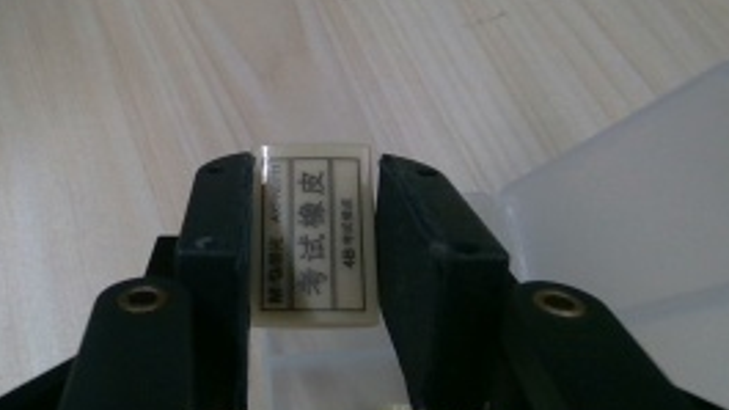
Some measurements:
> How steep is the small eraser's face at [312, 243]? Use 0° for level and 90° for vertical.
11 degrees
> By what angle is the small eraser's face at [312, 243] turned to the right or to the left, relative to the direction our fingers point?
to the left by 2 degrees
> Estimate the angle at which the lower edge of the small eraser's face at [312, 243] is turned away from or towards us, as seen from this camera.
towards us by 7 degrees
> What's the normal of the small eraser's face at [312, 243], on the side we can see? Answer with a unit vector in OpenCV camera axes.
x=0.15, y=-0.18, z=-0.97
